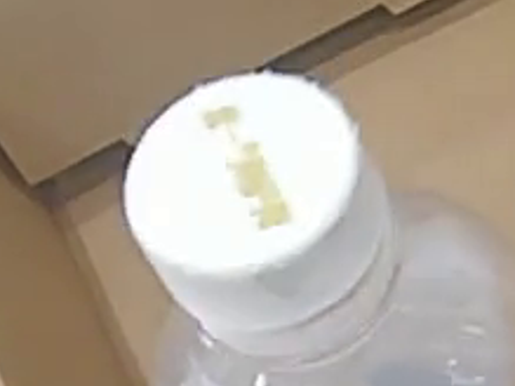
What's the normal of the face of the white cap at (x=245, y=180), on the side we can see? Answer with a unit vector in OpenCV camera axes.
(-0.28, -0.53, -0.80)
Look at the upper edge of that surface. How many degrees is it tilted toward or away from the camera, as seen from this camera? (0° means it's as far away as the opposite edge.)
Away by 34 deg
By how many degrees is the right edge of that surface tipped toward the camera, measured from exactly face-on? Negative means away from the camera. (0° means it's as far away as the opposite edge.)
20
